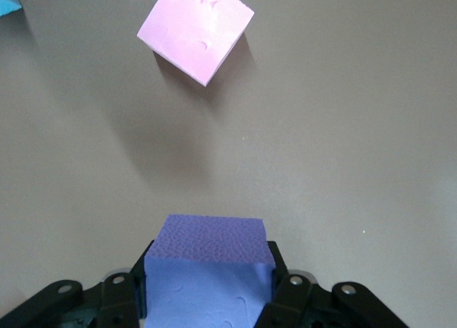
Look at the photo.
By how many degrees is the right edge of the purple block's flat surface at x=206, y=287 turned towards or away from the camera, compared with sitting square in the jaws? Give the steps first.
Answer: Normal (right, down, forward): [0.04, 0.09, -0.99]
Line between the fingertips: [1.00, -0.02, -0.01]
Result: 3 degrees away
